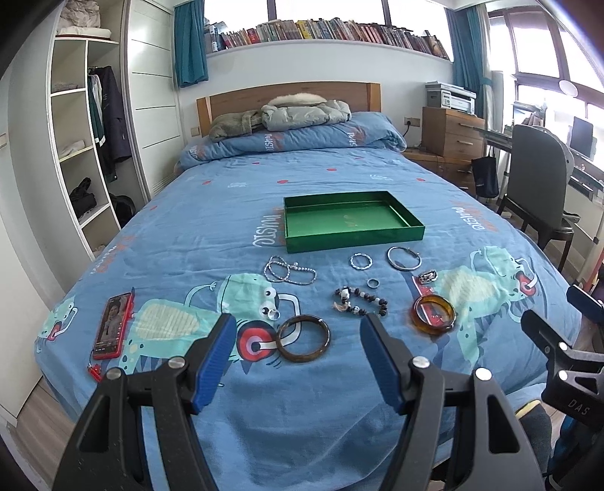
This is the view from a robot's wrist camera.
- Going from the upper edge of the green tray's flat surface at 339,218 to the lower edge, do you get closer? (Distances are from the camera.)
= Yes
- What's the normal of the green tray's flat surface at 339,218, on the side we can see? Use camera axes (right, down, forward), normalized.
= [-0.07, -0.83, -0.56]
